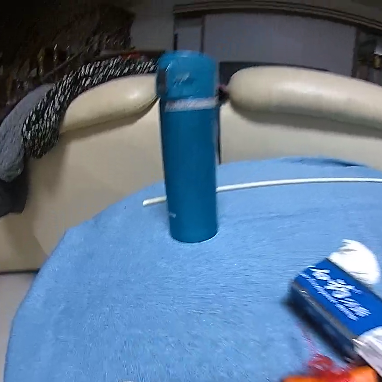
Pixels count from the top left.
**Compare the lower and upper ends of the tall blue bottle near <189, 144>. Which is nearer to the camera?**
Upper

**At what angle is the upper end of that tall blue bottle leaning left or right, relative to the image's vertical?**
Left by 3 deg

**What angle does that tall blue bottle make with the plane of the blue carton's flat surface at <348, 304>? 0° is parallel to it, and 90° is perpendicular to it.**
87 deg

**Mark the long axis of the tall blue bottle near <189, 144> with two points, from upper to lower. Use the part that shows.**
<187, 50> and <197, 242>

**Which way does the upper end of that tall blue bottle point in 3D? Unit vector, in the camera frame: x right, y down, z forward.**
x=-0.09, y=-0.92, z=-0.39

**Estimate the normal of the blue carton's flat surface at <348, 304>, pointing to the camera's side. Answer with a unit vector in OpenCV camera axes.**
x=-0.15, y=-0.91, z=-0.38

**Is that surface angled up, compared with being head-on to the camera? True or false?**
True

